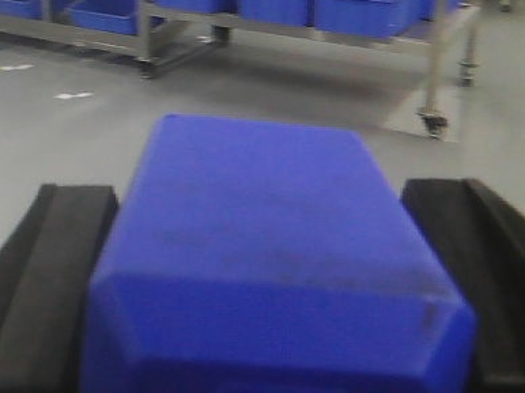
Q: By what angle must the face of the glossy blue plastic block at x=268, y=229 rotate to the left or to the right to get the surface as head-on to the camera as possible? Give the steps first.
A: Normal (right, down, forward): [0.05, -0.89, -0.46]
Result: turn it 6° left
